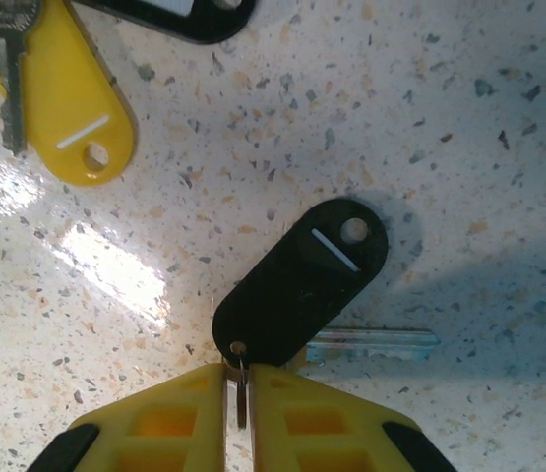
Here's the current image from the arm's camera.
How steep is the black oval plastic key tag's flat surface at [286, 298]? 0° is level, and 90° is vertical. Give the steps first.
Normal (right, down, forward): (-0.02, 0.21, -0.98)
Up: (0.02, 0.24, -0.97)
Result: 3 degrees
